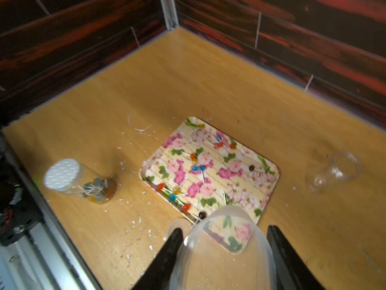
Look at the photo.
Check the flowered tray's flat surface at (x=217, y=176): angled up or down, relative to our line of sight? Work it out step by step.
Normal (right, down, forward): x=-0.14, y=-0.50, z=-0.86
Result: up
